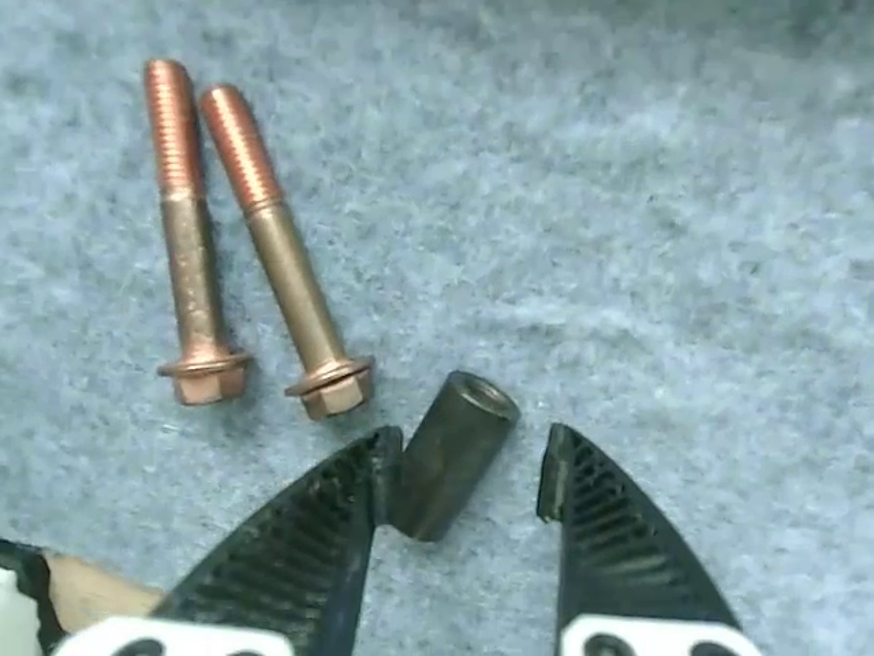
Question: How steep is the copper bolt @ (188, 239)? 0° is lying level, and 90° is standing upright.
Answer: 7 degrees

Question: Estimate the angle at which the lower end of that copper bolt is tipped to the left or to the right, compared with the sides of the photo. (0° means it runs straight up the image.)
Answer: right by 7 degrees

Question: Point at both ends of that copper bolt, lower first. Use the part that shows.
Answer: (209, 402) and (164, 60)

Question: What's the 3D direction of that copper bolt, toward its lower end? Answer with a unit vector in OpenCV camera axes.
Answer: (0.11, 0.99, 0.05)

